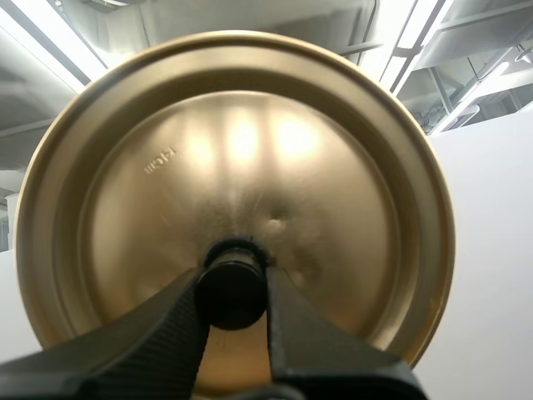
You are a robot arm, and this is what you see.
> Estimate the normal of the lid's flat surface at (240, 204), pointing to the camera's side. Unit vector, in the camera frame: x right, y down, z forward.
[-0.01, 0.06, -1.00]
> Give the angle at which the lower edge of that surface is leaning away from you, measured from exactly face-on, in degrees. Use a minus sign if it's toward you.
4
